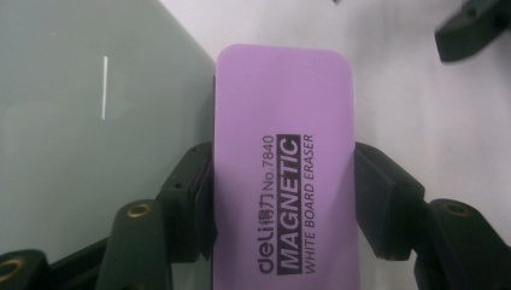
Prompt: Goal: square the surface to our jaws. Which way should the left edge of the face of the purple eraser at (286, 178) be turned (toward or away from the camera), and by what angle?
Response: turn it away from the camera by 6°

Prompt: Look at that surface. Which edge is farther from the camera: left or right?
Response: right

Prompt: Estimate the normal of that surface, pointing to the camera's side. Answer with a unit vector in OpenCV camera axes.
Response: x=0.10, y=-0.16, z=-0.98

